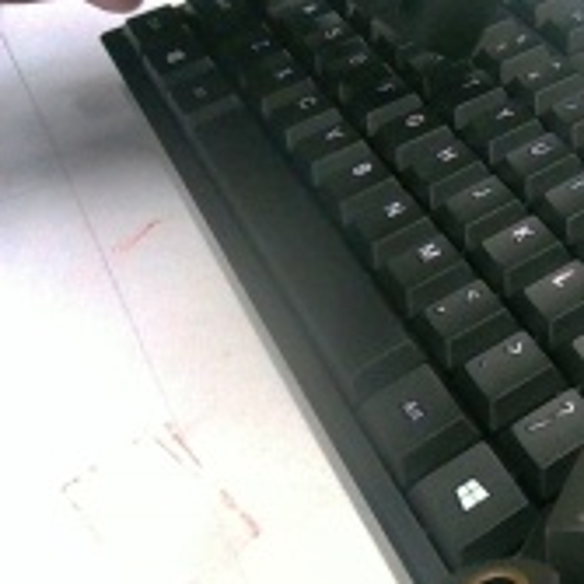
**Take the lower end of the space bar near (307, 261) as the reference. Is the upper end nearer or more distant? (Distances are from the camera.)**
More distant

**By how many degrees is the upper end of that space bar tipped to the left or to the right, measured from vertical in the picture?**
33 degrees left

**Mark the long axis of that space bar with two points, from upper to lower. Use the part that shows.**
(215, 117) and (387, 385)

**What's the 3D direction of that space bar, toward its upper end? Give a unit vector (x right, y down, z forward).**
(-0.27, -0.54, 0.79)

